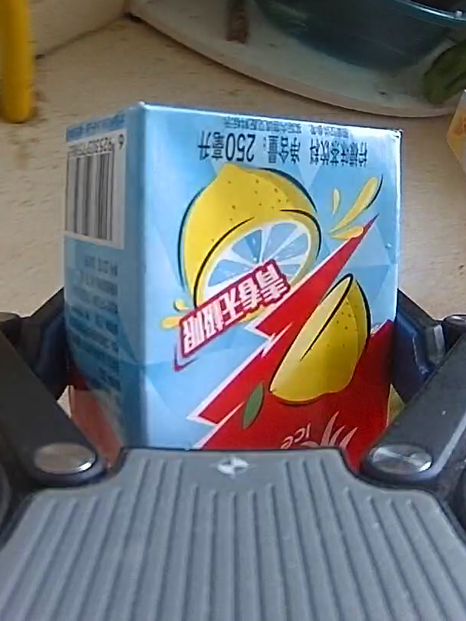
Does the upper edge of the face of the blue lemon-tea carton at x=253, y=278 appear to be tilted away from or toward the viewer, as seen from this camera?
toward

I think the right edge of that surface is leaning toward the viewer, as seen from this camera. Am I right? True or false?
false

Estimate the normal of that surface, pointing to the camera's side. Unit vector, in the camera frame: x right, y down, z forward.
(0.49, 0.21, -0.84)

